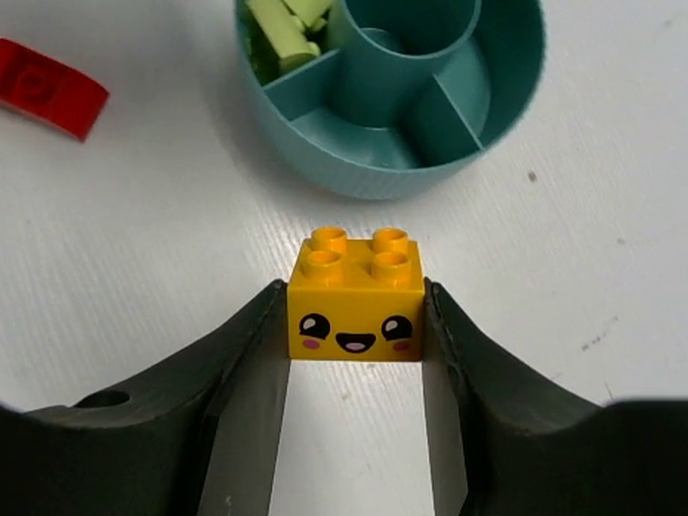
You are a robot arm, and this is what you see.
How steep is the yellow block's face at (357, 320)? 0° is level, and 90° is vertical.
31°

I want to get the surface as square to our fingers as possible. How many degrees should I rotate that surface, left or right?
Turn it left by 1°

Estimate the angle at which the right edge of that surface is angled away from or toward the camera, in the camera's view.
Toward by 2°

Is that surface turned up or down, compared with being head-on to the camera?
Down

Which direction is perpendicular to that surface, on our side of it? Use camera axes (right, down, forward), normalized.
(-0.06, 0.40, -0.91)

